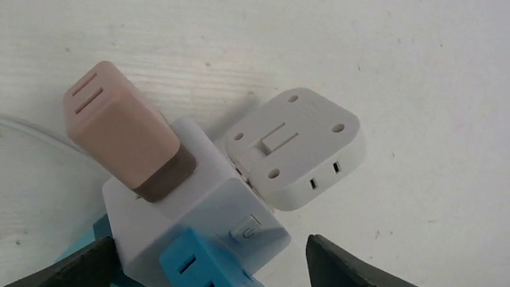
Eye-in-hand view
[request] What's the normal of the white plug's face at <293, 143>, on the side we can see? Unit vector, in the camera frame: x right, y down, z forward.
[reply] (-0.38, -0.69, -0.61)
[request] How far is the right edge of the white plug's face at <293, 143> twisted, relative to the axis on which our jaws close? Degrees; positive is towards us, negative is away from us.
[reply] 26
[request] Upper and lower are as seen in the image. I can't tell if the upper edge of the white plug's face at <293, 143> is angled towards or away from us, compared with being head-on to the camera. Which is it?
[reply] away
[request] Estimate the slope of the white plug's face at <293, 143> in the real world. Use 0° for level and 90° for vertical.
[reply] 71 deg
